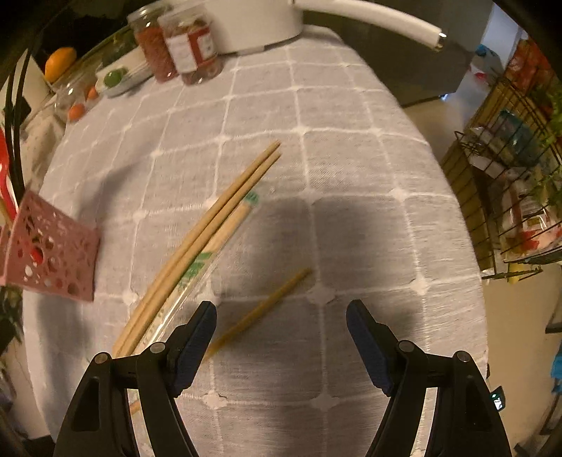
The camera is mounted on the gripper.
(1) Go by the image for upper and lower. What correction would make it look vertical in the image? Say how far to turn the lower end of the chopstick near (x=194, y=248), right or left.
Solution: turn it 38° right
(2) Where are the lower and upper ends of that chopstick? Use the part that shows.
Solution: (x=121, y=359) and (x=284, y=147)
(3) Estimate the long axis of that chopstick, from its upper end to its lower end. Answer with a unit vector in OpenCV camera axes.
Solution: [-0.59, 0.76, -0.29]
